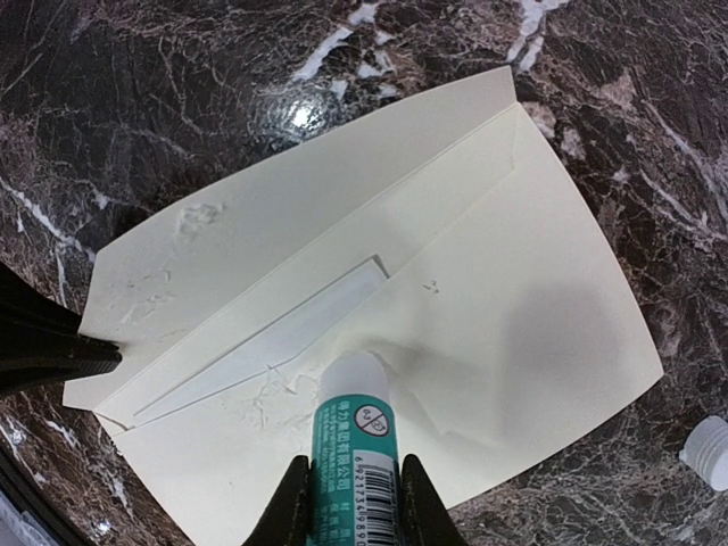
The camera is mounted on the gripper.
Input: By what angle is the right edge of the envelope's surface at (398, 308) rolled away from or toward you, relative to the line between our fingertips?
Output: Toward by 9 deg.
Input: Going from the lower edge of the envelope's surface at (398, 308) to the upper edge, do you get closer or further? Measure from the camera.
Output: Closer.
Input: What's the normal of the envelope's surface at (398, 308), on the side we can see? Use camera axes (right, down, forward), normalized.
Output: x=-0.14, y=0.12, z=-0.98
